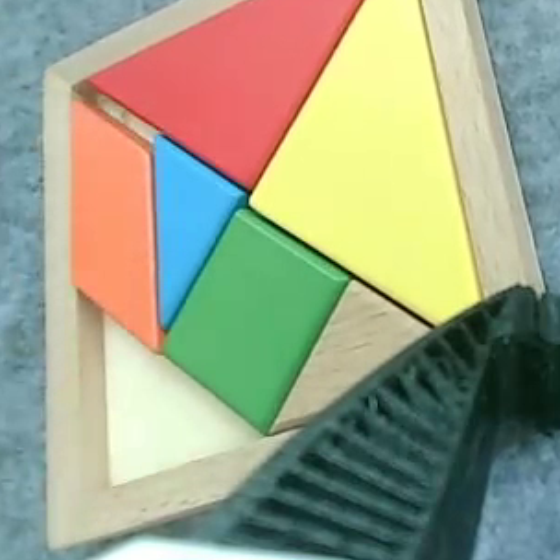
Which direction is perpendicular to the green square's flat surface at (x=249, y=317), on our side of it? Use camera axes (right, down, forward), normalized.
[-0.66, -0.14, -0.74]
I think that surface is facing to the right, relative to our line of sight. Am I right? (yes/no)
no
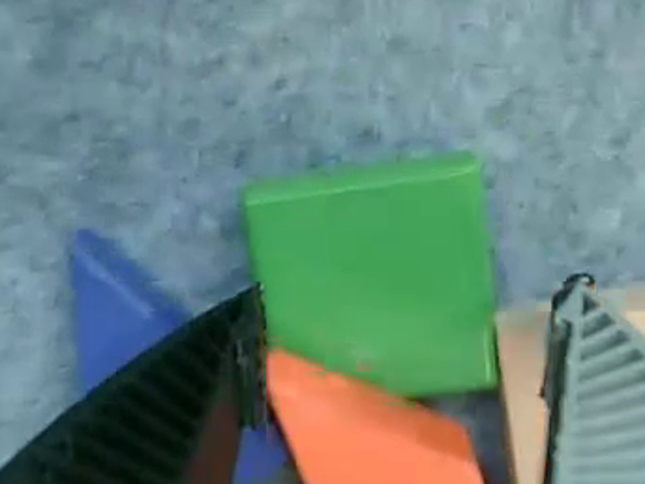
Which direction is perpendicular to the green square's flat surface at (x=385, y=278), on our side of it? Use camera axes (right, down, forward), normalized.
[0.00, 0.28, -0.96]
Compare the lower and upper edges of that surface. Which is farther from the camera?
the lower edge
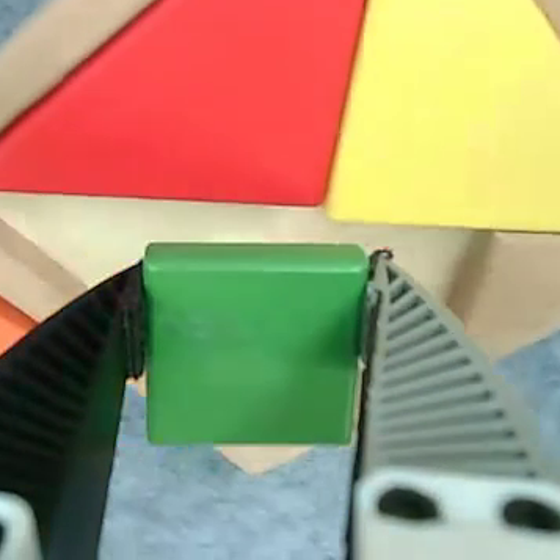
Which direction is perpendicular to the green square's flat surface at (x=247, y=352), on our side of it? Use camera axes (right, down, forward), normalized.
[0.05, 0.46, -0.88]
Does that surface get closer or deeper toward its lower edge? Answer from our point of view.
deeper
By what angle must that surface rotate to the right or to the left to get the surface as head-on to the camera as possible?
turn it to the left by 1 degree
